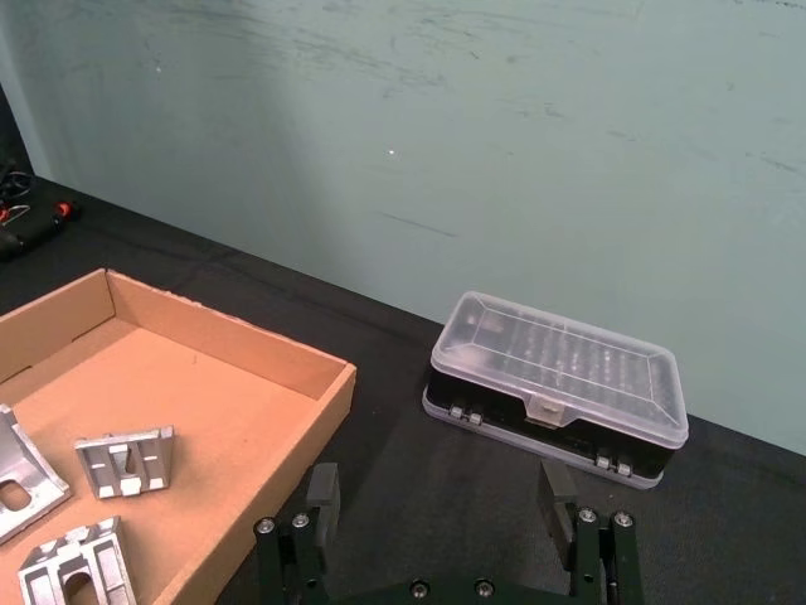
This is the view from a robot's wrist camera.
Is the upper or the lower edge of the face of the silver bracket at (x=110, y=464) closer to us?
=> upper
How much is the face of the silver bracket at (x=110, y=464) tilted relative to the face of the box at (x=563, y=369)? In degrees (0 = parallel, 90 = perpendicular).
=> 89 degrees
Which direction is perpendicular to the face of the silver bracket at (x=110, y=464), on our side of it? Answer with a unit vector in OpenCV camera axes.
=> [0.32, 0.56, -0.76]
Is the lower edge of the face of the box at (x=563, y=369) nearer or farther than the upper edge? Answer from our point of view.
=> nearer
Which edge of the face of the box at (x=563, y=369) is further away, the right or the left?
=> right
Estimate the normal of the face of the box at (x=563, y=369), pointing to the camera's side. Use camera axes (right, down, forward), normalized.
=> [0.13, -0.81, -0.57]
